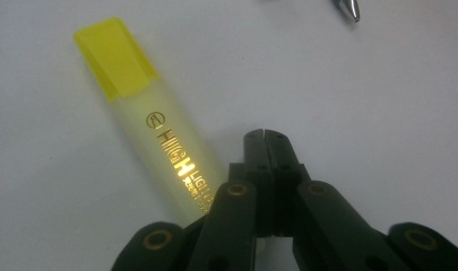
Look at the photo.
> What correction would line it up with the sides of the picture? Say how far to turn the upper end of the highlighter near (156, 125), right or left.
Turn it right by 32°.
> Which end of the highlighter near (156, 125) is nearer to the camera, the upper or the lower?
The lower end.
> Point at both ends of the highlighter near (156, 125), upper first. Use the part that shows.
(92, 24) and (210, 210)
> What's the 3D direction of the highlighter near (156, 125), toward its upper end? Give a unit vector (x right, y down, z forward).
x=-0.55, y=-0.83, z=0.08
